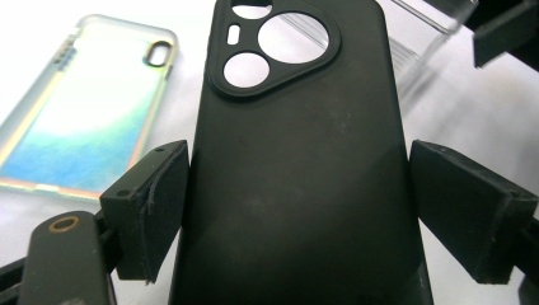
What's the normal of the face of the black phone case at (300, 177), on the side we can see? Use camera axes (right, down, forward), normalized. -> x=0.02, y=-0.37, z=-0.93
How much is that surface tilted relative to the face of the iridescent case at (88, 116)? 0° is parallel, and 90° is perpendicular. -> 16°
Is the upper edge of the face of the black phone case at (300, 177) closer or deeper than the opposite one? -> deeper
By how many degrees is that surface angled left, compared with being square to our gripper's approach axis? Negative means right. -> -1
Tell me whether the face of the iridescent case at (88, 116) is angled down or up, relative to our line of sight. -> up
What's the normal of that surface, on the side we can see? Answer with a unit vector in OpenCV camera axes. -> x=0.24, y=-0.51, z=-0.83
